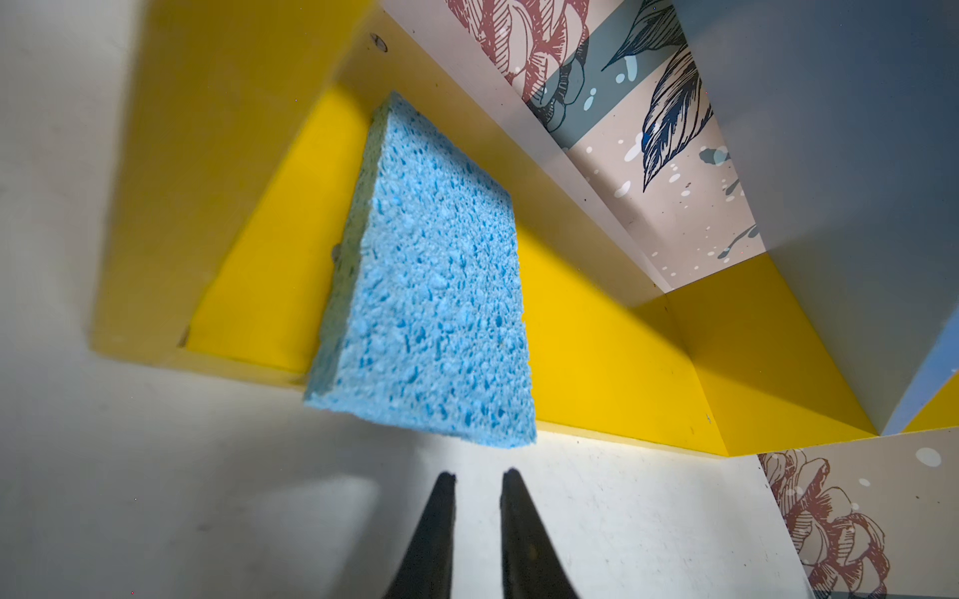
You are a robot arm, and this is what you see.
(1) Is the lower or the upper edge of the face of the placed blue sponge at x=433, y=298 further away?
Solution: the upper edge
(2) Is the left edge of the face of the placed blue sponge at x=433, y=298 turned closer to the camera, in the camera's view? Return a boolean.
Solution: true
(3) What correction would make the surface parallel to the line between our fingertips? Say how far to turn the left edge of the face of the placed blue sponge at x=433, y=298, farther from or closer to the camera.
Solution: turn it farther from the camera by 45 degrees
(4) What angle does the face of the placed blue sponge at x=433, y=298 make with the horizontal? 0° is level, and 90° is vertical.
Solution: 0 degrees
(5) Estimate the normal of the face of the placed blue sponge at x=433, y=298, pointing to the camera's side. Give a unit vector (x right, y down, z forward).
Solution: (0.71, -0.39, -0.58)
